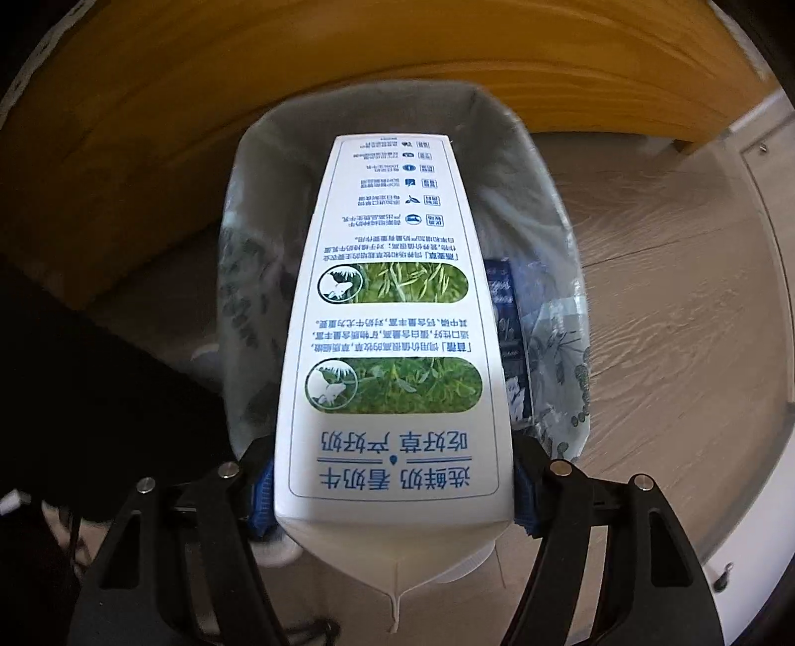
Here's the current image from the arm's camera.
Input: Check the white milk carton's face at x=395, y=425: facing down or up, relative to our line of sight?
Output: up
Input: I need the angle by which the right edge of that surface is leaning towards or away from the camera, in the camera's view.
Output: 1° towards
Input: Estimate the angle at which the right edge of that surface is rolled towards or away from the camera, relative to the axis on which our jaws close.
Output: 1° towards
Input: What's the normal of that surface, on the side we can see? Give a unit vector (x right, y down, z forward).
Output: x=-0.01, y=-0.51, z=-0.86
